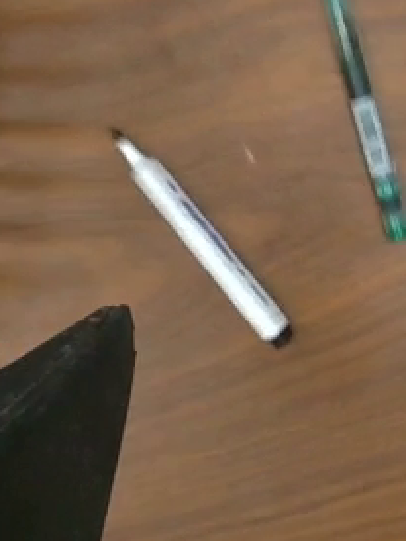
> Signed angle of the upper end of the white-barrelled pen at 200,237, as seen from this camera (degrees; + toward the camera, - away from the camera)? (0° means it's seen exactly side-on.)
1
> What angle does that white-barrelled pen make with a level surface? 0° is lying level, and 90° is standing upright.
0 degrees
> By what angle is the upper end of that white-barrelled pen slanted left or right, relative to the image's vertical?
Left by 39 degrees
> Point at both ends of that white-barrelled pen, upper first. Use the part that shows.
112,128 and 286,343
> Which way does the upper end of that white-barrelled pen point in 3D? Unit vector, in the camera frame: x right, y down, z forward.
x=-0.63, y=-0.78, z=-0.05
